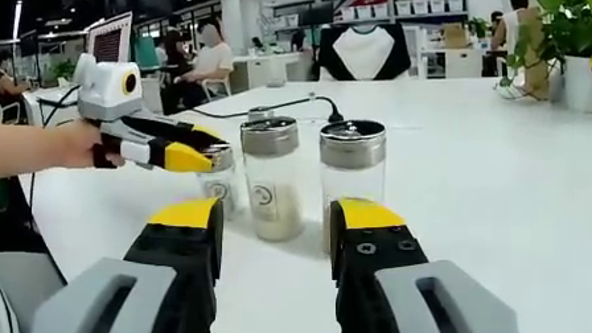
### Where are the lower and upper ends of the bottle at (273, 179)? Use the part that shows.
(278, 240) and (269, 117)

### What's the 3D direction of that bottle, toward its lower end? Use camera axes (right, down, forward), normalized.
[0.04, 0.92, 0.39]

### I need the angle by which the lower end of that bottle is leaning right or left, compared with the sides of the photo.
right by 4°

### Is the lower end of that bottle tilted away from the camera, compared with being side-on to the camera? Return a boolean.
true

